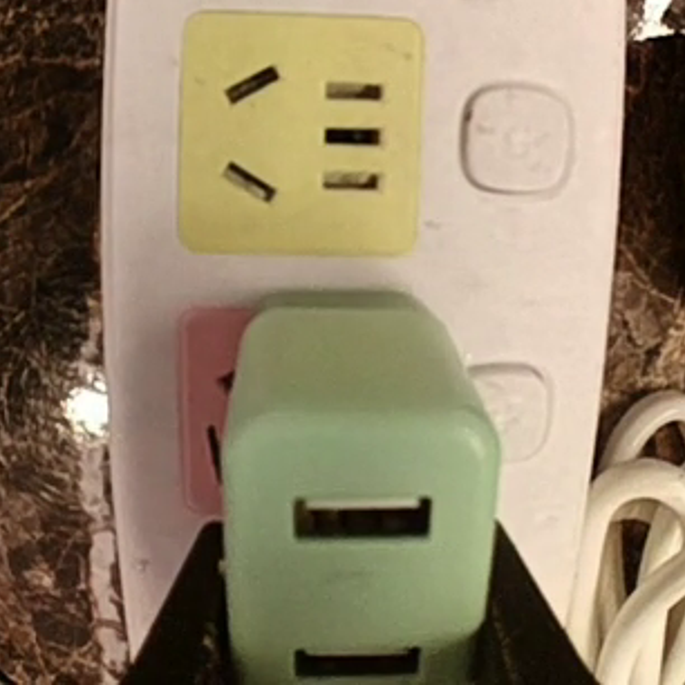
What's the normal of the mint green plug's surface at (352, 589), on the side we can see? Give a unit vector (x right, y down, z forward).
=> (0.03, 0.27, -0.96)
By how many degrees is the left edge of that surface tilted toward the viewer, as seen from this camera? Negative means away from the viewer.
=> 3
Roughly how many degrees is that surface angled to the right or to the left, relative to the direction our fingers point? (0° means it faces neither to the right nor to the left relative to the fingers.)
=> 4 degrees to the right
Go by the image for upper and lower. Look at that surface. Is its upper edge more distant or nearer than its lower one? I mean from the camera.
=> nearer
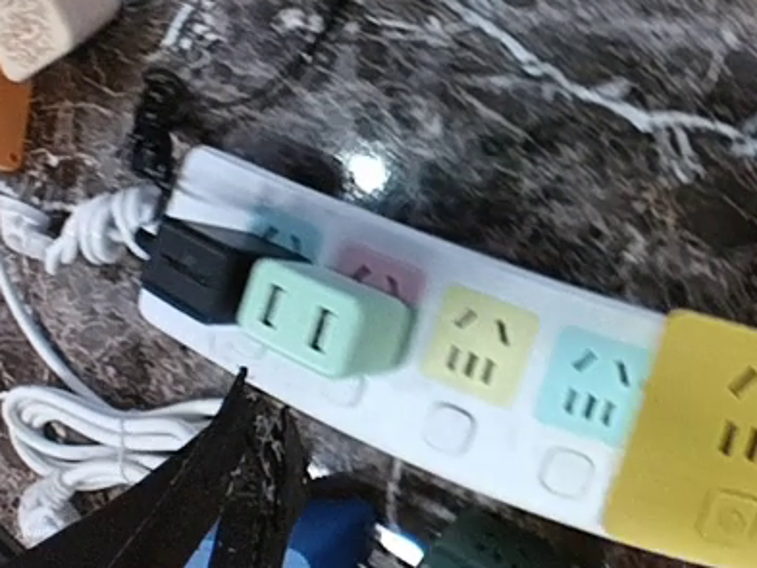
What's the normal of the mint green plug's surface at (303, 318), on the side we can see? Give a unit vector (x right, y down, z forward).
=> (-0.40, -0.03, -0.92)
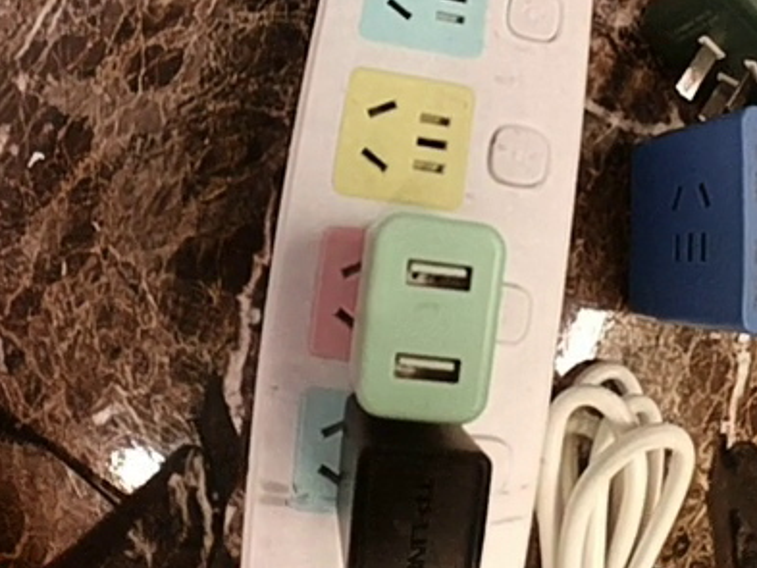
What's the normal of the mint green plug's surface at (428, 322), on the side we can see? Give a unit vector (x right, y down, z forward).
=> (0.05, 0.05, -1.00)
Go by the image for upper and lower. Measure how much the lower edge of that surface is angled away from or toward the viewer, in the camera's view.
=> 6 degrees away from the viewer
